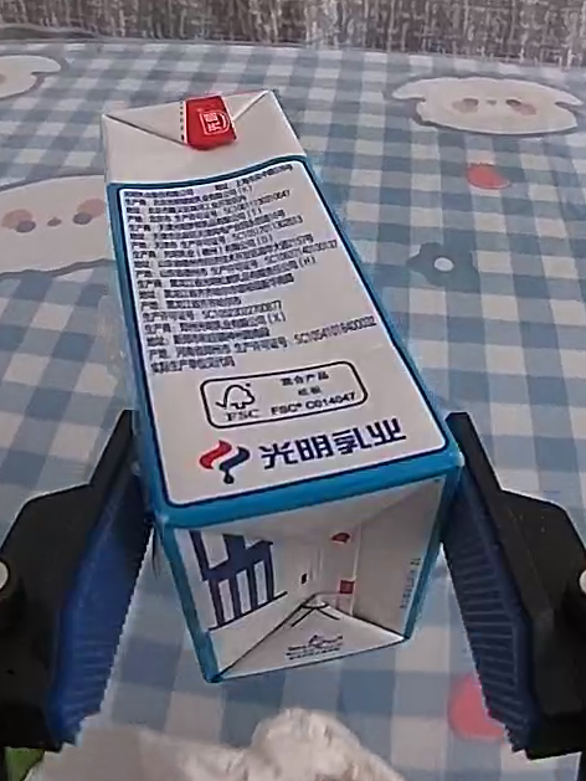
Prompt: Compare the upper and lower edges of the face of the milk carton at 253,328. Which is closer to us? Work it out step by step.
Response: Normal (right, down, forward): (-0.03, -0.64, -0.77)
Result: Lower

